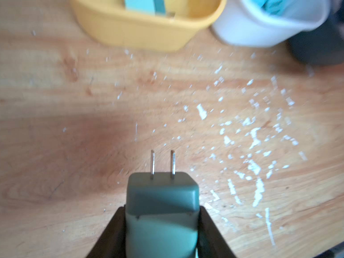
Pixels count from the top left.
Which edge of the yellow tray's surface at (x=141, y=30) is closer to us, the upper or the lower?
upper
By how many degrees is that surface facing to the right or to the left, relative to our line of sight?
left by 3 degrees
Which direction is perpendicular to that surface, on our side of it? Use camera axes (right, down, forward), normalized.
[-0.01, 1.00, 0.08]
